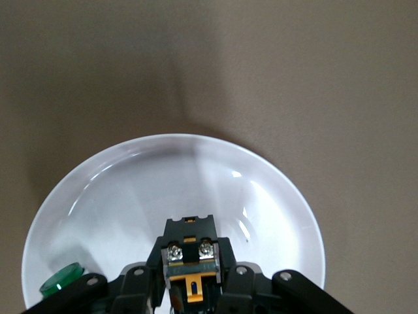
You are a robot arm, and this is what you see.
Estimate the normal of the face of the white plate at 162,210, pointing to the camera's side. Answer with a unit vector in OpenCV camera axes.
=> [0.06, 0.19, -0.98]
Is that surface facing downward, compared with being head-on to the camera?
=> yes
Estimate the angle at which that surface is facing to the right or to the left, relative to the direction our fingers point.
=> right by 3 deg
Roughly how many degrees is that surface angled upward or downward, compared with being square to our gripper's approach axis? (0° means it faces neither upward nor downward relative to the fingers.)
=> down by 5 deg
